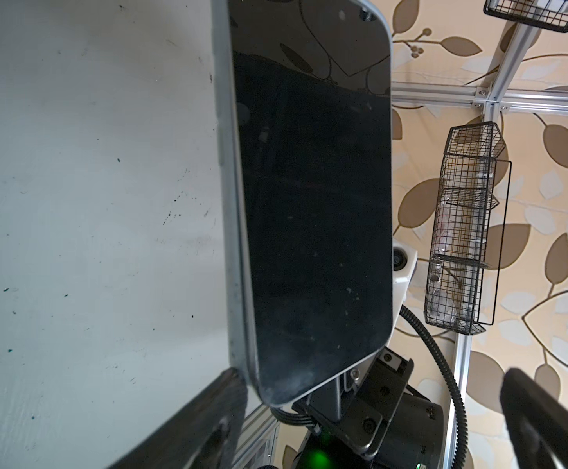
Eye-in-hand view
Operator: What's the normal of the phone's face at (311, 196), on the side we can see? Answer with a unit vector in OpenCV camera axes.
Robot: [0.44, 0.08, -0.90]
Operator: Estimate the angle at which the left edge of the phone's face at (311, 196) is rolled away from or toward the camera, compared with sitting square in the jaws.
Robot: 44 deg toward
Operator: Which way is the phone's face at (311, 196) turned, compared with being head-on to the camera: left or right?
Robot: right
